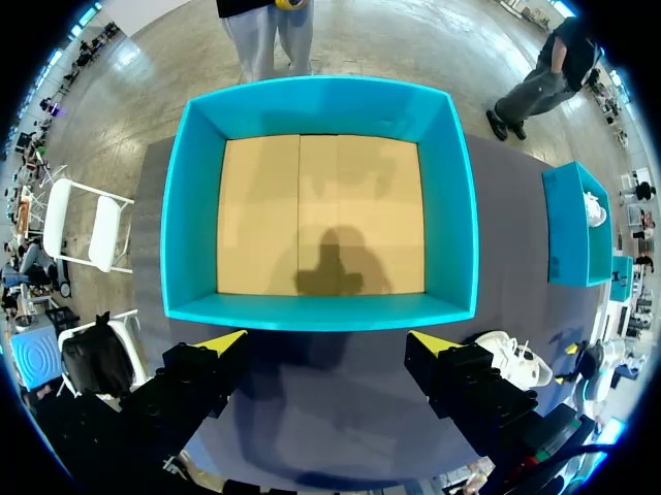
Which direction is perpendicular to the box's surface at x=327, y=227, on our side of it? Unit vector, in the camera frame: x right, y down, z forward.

x=0.02, y=-0.03, z=-1.00

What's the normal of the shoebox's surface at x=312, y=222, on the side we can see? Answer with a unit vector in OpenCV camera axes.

x=0.01, y=-0.03, z=-1.00

